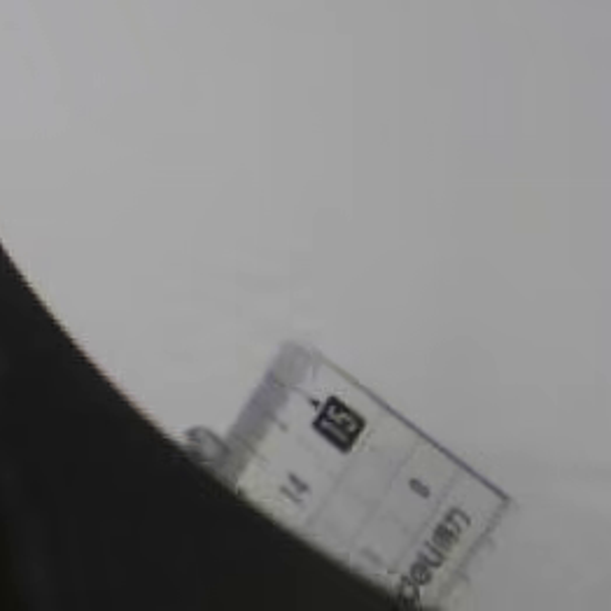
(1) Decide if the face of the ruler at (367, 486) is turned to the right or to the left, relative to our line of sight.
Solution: left
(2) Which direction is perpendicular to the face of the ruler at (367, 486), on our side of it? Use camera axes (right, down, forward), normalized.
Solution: [-0.31, 0.05, -0.95]
